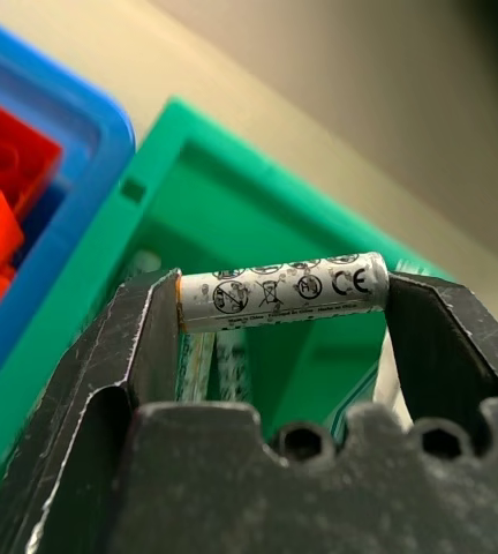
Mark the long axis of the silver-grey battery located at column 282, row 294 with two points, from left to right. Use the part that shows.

column 178, row 308 and column 388, row 280

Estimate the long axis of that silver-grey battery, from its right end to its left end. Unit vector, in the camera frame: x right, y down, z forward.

[-0.99, 0.13, 0.06]

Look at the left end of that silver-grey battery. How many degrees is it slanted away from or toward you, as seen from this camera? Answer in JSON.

{"direction": "none", "degrees": 0}

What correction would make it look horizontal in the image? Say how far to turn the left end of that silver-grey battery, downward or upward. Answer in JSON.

{"turn": "up", "degrees": 7}

